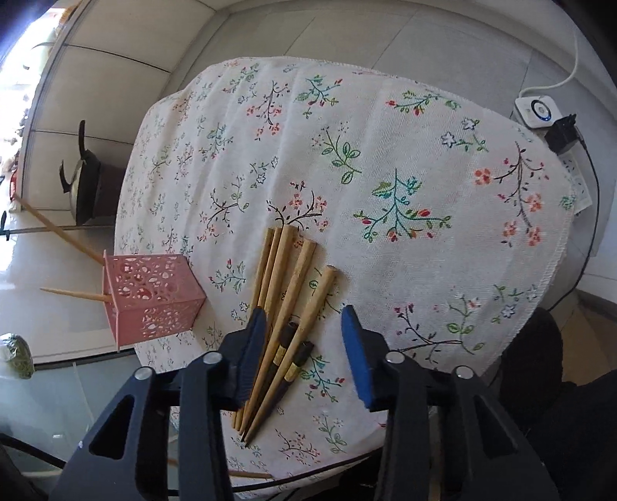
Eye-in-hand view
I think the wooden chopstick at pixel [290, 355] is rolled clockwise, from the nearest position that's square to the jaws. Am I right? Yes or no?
Yes.
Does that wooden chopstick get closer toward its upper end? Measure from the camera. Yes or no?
Yes.
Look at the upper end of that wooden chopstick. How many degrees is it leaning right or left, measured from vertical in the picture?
Right by 26 degrees.
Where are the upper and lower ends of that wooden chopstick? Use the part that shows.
[332, 266] and [245, 441]
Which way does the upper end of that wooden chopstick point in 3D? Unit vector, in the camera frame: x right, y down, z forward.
[0.37, -0.90, -0.23]
